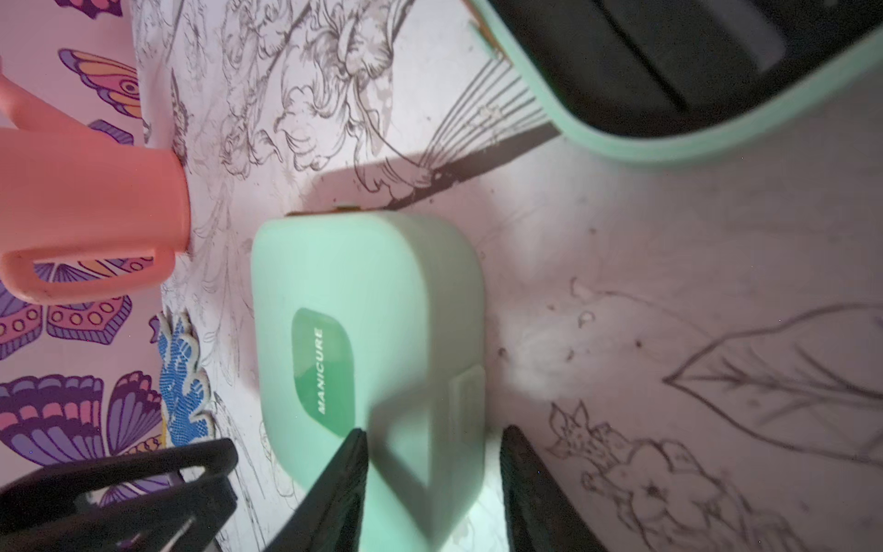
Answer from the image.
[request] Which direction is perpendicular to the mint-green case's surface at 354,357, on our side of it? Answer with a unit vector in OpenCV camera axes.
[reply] x=-0.59, y=0.12, z=-0.79
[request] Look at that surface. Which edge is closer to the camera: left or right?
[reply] The right edge.
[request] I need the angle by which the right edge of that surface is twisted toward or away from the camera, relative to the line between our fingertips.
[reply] 37° toward the camera.
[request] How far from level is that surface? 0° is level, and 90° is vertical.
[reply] 1°.
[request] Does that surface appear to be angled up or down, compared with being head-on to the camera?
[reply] Down.
